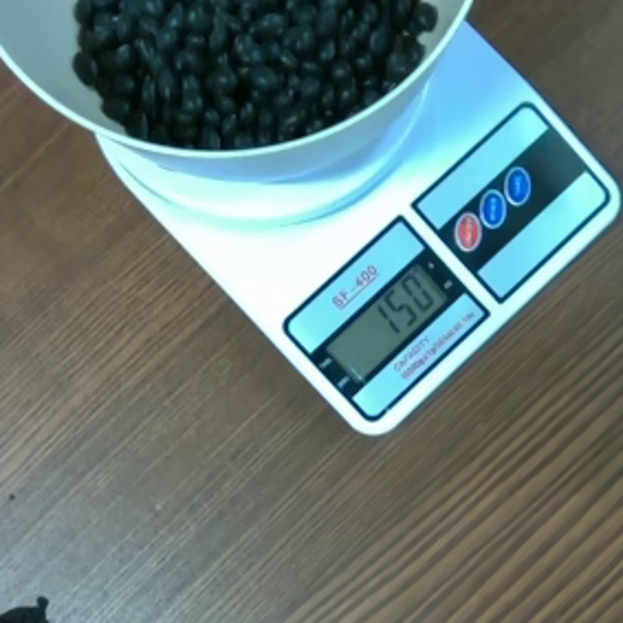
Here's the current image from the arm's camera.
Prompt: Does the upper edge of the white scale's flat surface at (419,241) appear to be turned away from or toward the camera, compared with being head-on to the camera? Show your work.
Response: Normal (right, down, forward): (-0.04, -0.12, -0.99)
Result: away from the camera

